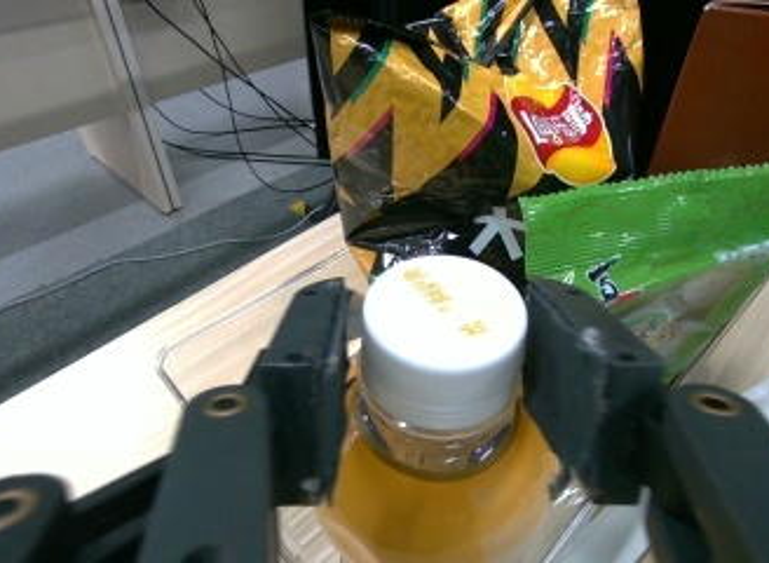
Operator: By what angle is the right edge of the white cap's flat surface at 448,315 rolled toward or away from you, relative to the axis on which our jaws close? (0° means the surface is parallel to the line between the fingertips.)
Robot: 4° away from me
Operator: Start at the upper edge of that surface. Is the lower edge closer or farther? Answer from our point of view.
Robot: Closer
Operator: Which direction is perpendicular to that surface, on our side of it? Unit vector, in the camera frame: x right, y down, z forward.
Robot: (0.05, -0.71, -0.71)
